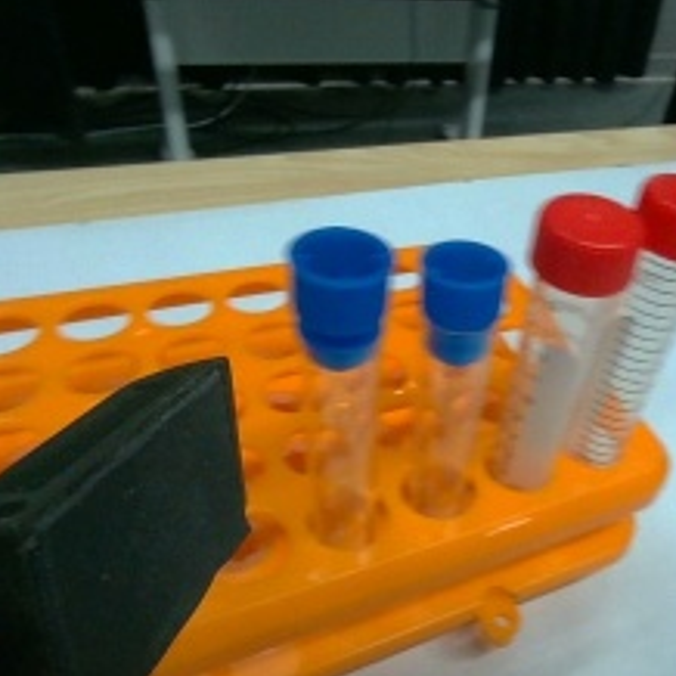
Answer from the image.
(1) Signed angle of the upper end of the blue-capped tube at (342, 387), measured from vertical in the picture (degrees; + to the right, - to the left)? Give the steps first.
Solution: Ends: upper (343, 227); lower (342, 548)
Result: 0
